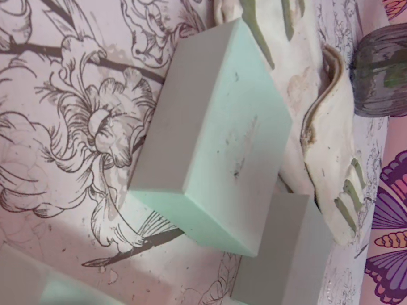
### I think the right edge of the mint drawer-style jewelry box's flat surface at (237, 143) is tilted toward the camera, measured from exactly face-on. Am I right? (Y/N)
N

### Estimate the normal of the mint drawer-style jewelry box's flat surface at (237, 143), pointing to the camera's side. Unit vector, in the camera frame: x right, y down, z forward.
x=0.85, y=-0.02, z=-0.52

